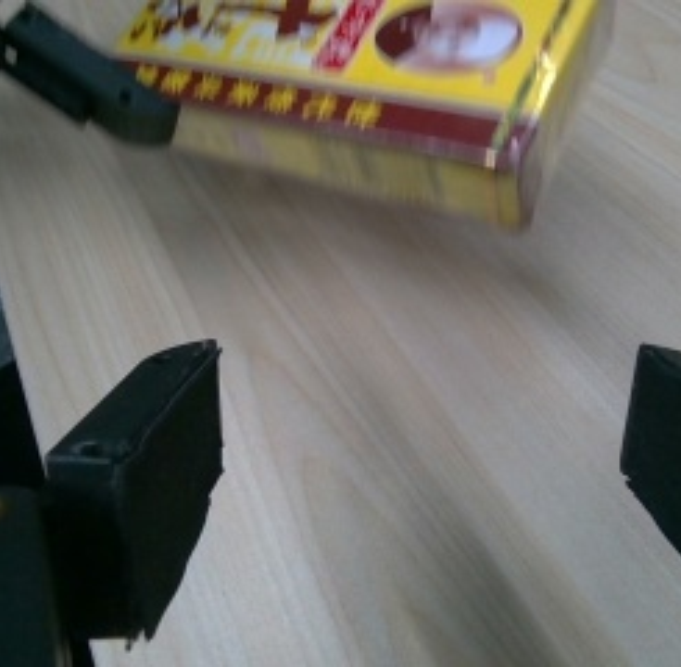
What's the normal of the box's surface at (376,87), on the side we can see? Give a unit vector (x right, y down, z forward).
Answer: x=-0.32, y=-0.37, z=-0.87
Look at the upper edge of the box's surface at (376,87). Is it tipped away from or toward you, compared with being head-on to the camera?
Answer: away
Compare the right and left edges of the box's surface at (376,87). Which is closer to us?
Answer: right
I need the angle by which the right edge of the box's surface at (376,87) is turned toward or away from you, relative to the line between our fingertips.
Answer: 17° toward
